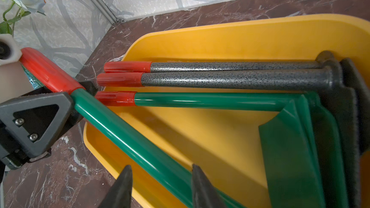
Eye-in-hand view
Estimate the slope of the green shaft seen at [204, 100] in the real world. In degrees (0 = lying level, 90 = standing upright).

14°.

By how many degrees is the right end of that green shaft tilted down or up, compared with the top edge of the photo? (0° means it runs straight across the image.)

Down by 2°.

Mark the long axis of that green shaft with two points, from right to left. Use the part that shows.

[300, 104] and [134, 98]

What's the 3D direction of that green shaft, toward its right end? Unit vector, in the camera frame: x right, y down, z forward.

x=0.99, y=0.03, z=-0.16

